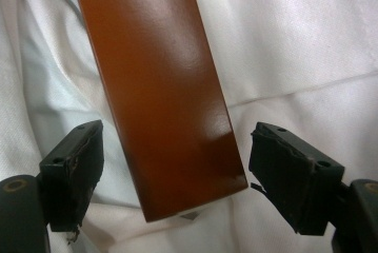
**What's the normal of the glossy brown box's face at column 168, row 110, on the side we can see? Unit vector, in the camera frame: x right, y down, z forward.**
[0.22, 0.07, -0.97]

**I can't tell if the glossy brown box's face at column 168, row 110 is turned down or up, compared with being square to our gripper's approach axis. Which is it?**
Up.

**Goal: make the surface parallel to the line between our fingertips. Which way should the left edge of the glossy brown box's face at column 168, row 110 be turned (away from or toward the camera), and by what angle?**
Turn it away from the camera by 4°.

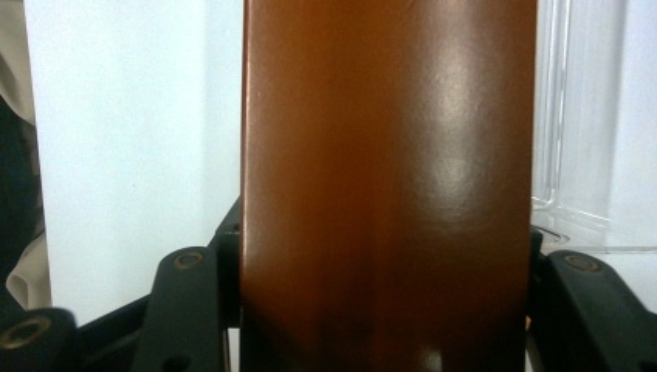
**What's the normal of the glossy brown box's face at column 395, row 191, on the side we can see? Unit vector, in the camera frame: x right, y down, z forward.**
[-0.04, 0.09, -1.00]

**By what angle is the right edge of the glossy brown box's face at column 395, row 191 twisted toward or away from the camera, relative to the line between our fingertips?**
Toward the camera by 3°.

